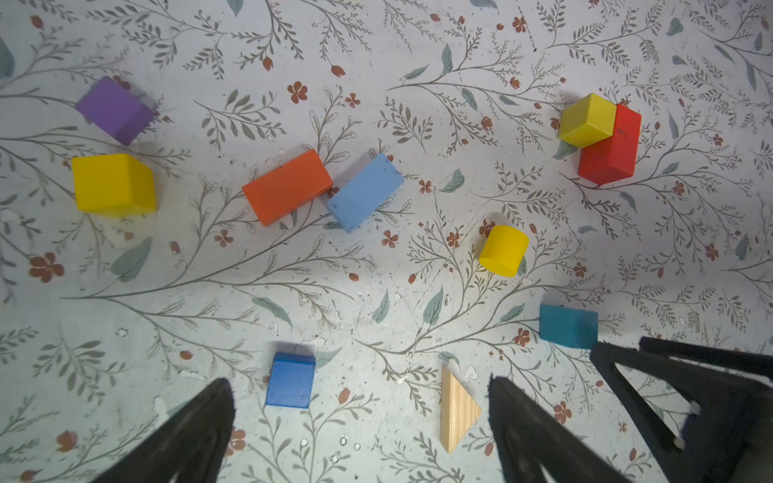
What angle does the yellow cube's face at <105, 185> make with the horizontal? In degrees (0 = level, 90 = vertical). 2°
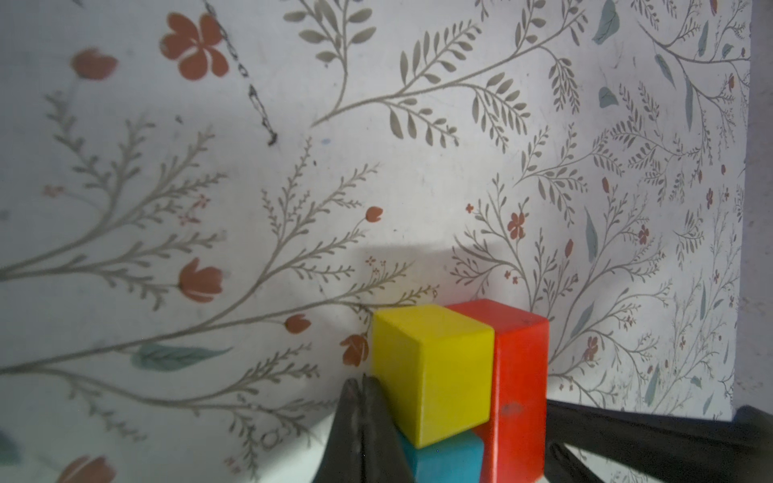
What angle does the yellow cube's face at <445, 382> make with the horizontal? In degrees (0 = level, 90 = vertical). 1°
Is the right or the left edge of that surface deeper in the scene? the right edge
